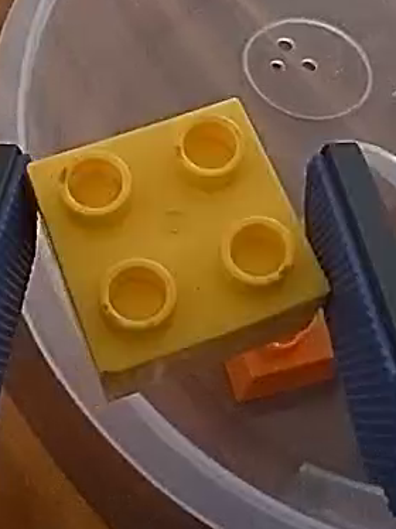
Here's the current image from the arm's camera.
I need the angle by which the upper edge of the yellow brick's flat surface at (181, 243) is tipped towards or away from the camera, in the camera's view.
away by 22°
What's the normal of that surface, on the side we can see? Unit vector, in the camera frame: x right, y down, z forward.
[-0.03, -0.35, -0.94]
